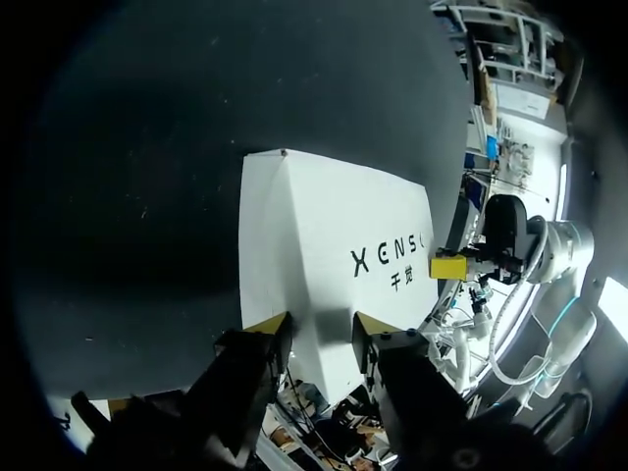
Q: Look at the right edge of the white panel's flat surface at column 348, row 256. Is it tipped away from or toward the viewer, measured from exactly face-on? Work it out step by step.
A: Normal (right, down, forward): (0.63, -0.09, -0.77)
Result: Away.
